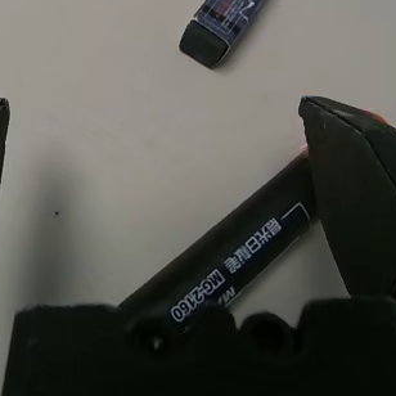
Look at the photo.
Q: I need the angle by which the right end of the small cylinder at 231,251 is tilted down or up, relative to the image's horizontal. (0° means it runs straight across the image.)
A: Up by 39°.
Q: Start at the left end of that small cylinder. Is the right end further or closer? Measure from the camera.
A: Further.
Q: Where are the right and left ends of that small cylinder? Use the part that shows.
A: 325,173 and 135,329
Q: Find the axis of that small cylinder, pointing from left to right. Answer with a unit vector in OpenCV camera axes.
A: [0.75, -0.56, 0.34]
